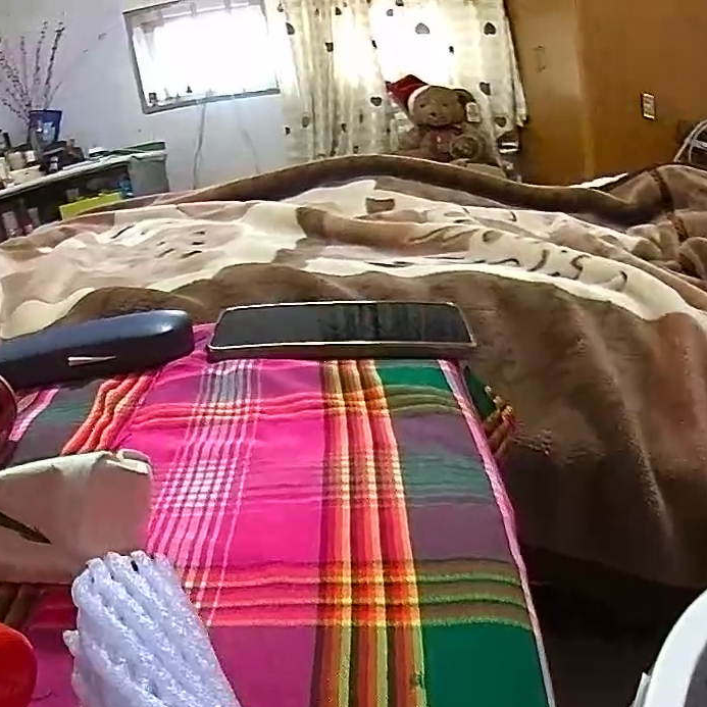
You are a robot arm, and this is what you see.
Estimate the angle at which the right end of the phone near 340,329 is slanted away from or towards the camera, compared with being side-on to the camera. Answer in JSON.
{"direction": "towards", "degrees": 2}
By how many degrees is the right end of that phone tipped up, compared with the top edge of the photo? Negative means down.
0
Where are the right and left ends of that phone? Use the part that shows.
475,334 and 205,336
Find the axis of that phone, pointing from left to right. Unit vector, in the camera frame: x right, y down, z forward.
[1.00, -0.02, -0.02]
